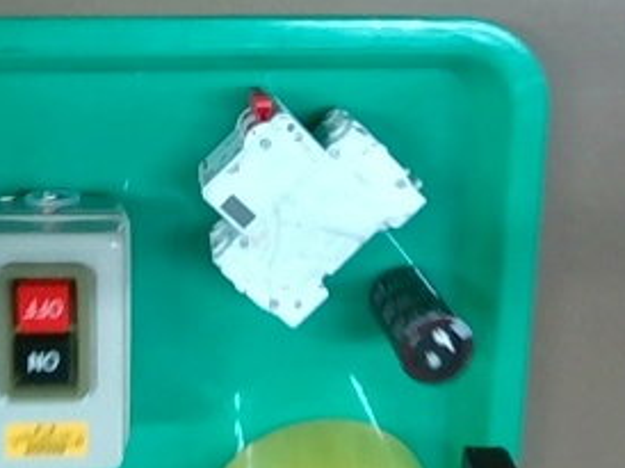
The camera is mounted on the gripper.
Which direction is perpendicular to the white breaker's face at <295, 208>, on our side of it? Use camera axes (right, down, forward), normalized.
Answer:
(0.17, 0.33, -0.93)
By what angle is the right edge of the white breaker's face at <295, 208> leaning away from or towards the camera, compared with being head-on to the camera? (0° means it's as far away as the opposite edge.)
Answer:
Away from the camera by 9 deg
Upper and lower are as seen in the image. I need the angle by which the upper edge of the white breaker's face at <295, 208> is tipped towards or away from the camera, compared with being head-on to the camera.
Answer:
Towards the camera by 18 deg
